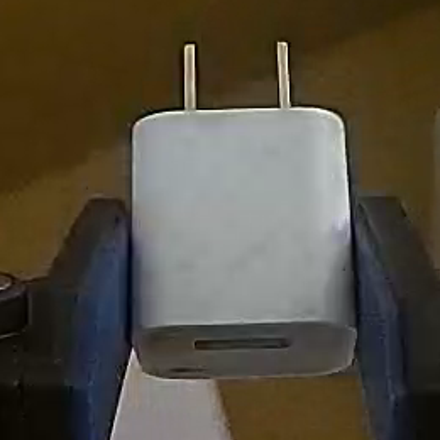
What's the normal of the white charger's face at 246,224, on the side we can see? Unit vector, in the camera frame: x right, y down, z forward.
(-0.09, -0.41, -0.91)

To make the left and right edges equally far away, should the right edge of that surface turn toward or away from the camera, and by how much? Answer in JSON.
{"turn": "away", "degrees": 4}

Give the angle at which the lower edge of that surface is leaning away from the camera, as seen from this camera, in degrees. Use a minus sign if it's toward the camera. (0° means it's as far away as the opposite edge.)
-24

